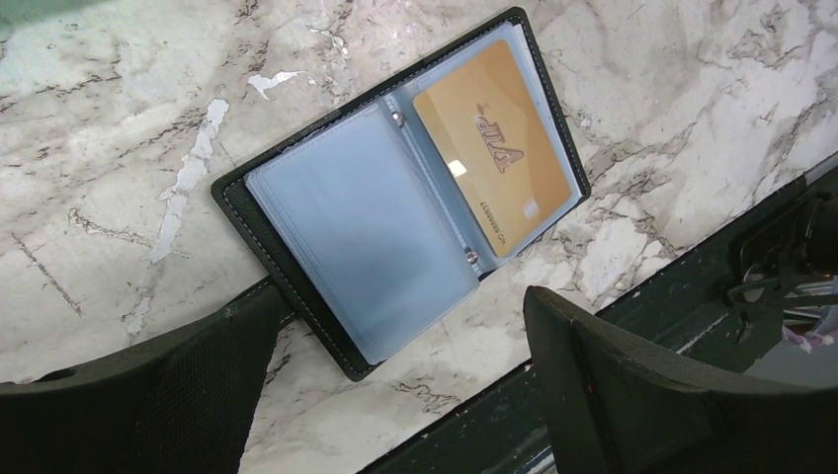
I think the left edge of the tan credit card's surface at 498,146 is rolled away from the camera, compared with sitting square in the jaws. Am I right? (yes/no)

no

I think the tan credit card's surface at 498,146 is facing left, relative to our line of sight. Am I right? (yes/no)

no

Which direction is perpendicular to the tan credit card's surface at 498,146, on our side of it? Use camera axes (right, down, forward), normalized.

x=0.43, y=0.16, z=-0.89

